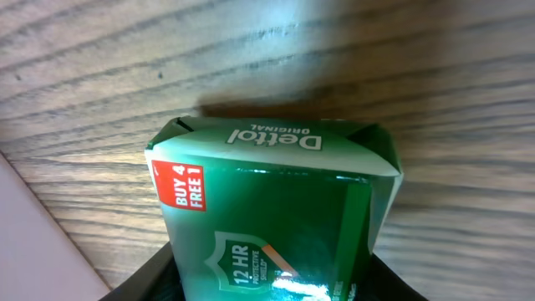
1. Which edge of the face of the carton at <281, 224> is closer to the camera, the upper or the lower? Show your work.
Normal (right, down, forward): (-0.15, 0.43, -0.89)
Result: The upper edge
